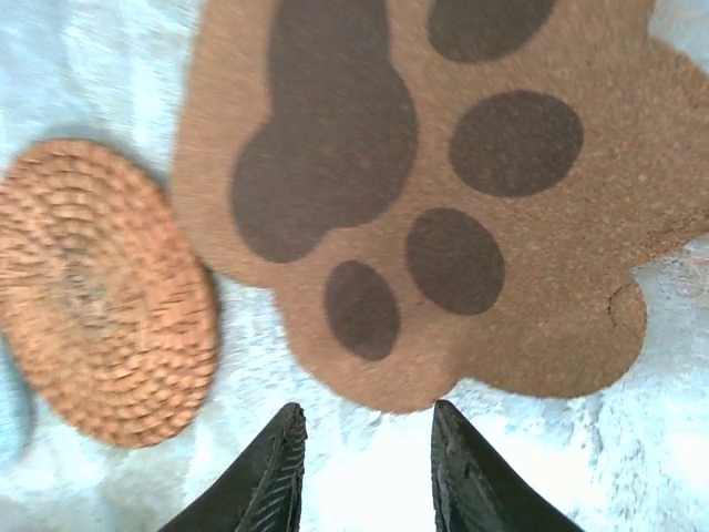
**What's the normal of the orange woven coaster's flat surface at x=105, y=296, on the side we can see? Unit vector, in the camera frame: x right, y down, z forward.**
(-0.38, 0.22, -0.90)

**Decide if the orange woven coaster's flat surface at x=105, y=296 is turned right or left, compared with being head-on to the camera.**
left

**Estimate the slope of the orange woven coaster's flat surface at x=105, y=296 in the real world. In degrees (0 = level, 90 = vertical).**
1°

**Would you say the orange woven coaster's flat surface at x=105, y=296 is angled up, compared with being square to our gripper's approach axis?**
yes

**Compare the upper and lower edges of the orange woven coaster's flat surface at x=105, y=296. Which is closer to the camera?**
the upper edge

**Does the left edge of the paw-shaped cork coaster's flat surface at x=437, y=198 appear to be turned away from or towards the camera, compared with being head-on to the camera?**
away from the camera

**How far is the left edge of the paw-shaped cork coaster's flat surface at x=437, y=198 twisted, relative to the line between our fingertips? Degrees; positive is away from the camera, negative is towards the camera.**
21

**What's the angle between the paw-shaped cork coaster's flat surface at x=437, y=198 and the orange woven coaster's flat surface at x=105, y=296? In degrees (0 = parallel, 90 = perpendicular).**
0°

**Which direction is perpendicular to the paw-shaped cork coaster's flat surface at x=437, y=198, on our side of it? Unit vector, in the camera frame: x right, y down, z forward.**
(-0.39, 0.22, -0.90)

